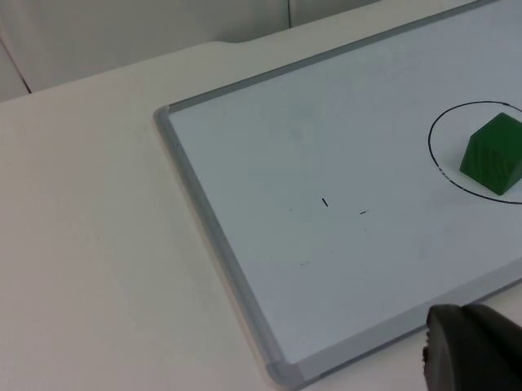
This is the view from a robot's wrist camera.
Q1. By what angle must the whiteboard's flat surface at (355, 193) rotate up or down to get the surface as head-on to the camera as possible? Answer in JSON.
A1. {"turn": "down", "degrees": 42}

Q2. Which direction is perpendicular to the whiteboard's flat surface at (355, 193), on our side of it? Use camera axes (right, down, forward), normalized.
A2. (-0.10, -0.67, -0.74)

